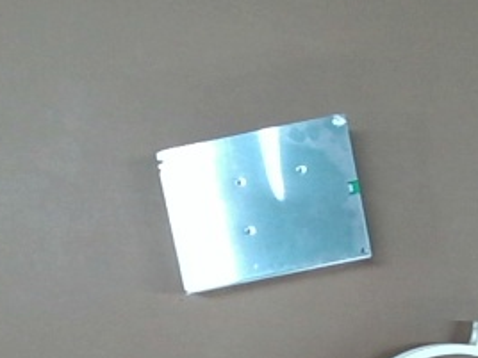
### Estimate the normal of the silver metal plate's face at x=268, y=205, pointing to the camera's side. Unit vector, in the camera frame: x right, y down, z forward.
(-0.04, -0.14, -0.99)

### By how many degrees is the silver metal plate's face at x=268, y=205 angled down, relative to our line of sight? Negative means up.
-6

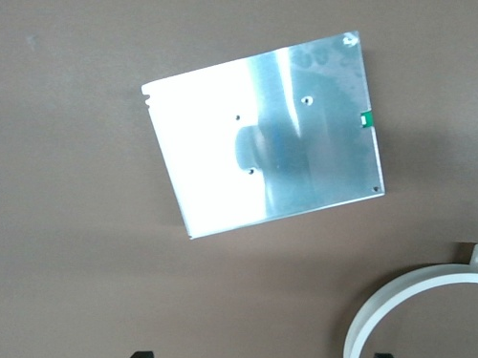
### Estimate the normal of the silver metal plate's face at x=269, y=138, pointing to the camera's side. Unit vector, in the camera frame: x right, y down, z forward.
(-0.12, 0.14, -0.98)

